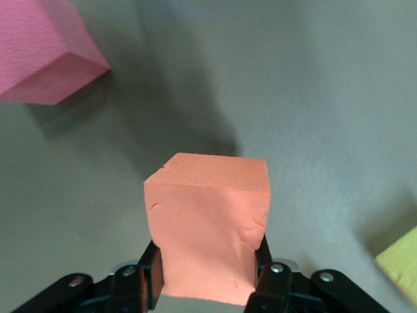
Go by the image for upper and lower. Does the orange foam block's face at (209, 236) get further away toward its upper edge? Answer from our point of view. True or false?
false
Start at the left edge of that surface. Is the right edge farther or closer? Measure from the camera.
closer
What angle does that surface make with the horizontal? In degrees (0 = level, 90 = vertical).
15°
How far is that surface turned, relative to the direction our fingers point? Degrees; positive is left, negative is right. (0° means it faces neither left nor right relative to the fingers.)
5
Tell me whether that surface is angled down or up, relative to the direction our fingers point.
down
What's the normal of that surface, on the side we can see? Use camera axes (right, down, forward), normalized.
(-0.14, 0.37, -0.92)
